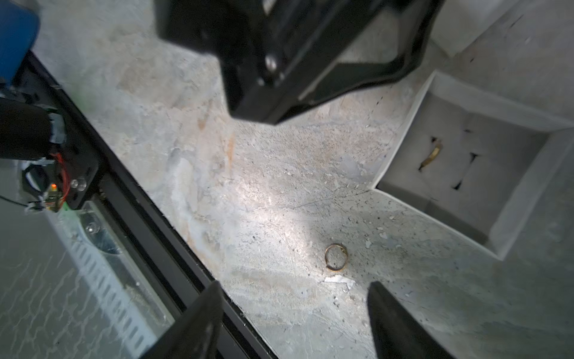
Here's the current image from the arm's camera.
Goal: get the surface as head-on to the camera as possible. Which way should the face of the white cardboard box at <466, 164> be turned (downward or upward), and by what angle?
Turn it down by 5 degrees.

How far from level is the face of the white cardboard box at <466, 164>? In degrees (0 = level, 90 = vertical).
1 degree.

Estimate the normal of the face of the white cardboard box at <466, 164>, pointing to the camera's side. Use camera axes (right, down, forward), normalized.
x=-0.30, y=-0.03, z=-0.95

